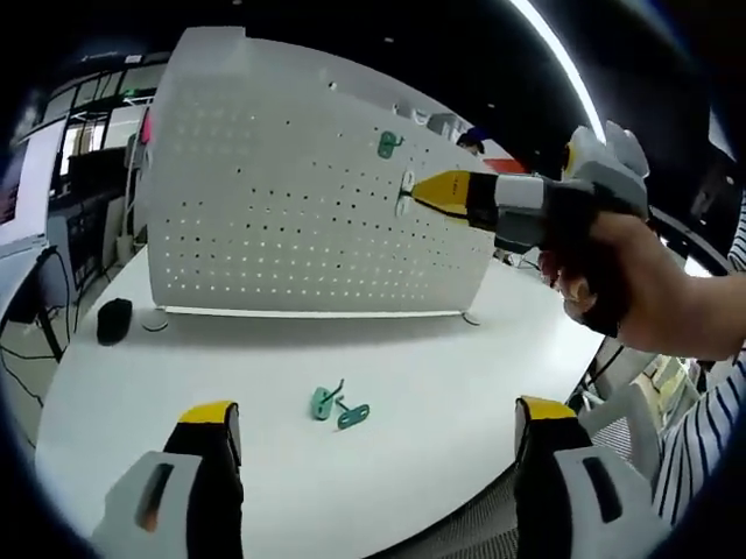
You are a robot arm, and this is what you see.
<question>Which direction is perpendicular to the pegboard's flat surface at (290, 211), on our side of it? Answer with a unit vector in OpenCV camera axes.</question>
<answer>(0.41, 0.44, -0.80)</answer>
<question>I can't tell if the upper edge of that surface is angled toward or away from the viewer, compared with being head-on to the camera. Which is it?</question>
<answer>toward the viewer</answer>
